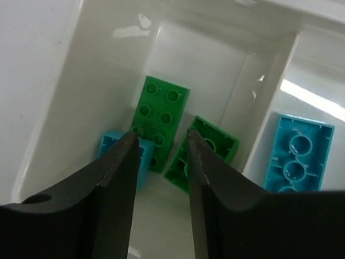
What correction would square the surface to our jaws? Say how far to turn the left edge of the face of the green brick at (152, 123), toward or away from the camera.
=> Turn it 10° toward the camera
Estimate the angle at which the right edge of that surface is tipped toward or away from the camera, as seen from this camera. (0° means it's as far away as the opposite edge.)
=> 14° toward
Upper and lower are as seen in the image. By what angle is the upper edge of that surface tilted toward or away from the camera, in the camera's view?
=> 5° toward
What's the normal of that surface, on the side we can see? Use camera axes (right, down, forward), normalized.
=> (-0.18, 0.10, -0.98)
